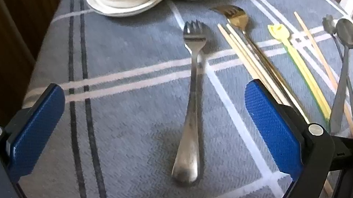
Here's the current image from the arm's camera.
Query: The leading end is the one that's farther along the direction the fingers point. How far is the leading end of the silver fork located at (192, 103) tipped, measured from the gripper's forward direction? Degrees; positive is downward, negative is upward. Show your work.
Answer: Ends: upper (194, 20); lower (186, 184)
Axis, lower to upper (right, down, forward): [0.07, -0.87, 0.49]
Fingers: [-0.10, -0.57, 0.81]
Result: -26
